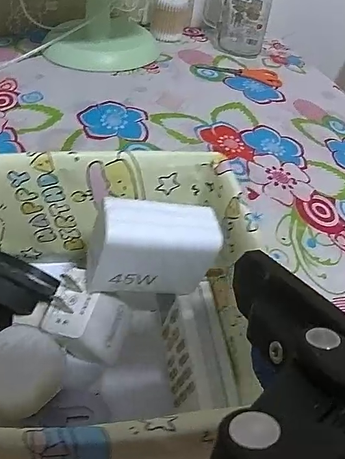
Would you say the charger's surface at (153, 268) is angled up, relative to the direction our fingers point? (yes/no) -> No
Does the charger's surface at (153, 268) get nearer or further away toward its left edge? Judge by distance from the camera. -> Nearer
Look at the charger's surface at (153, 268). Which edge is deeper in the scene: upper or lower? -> The lower edge
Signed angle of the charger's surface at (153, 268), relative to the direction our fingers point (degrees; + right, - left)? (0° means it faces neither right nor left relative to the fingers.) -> 4
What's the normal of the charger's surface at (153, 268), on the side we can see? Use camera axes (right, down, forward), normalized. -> x=0.20, y=0.73, z=-0.65
